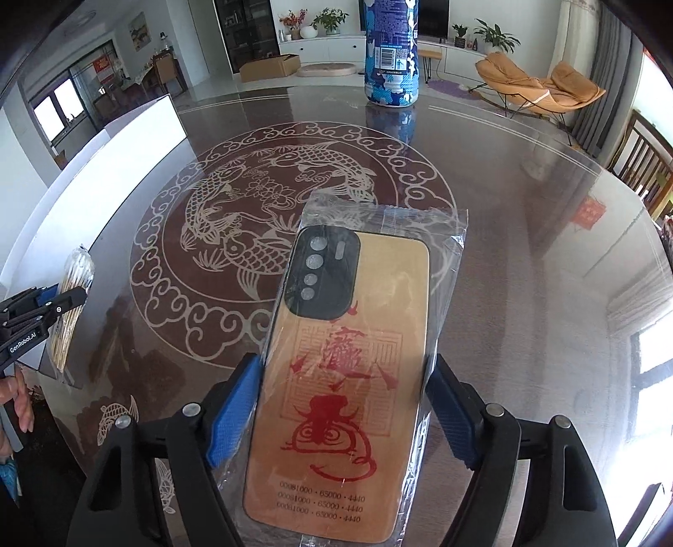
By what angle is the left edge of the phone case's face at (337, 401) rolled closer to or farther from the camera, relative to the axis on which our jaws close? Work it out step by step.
Normal (right, down, forward): (-0.04, -0.47, -0.88)
Line between the fingertips: (1.00, 0.00, -0.01)
Result: 2° farther.

